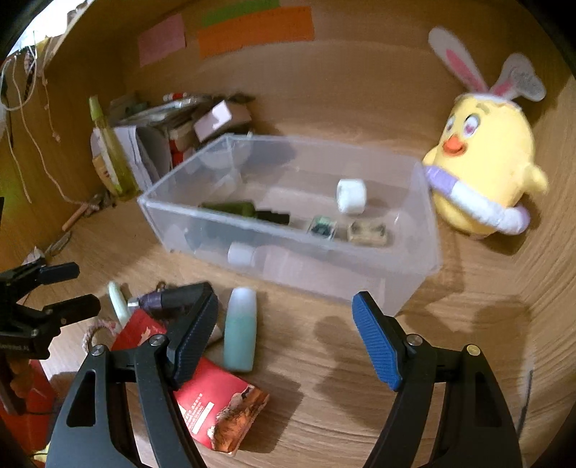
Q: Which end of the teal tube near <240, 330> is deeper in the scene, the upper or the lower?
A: upper
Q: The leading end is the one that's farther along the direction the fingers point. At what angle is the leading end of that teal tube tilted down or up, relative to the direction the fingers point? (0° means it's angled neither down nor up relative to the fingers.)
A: up by 31 degrees
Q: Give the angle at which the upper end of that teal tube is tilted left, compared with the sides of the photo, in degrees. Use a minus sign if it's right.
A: -3
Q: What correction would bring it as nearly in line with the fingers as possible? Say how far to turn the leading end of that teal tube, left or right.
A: turn it right by 2 degrees
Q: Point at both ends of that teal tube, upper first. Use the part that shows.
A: <243, 287> and <238, 372>
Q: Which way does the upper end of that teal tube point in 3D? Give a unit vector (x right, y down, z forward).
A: [-0.05, -0.71, 0.71]
